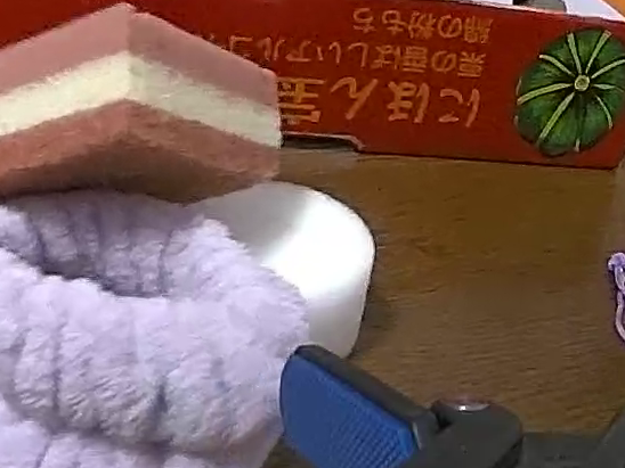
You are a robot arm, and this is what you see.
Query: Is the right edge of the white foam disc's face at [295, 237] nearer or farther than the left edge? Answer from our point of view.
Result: farther
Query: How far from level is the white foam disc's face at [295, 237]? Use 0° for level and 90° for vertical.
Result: 7 degrees
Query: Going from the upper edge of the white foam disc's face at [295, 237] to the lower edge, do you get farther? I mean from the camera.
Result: no
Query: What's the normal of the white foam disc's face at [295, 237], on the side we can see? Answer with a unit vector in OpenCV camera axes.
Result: [0.21, -0.77, -0.61]
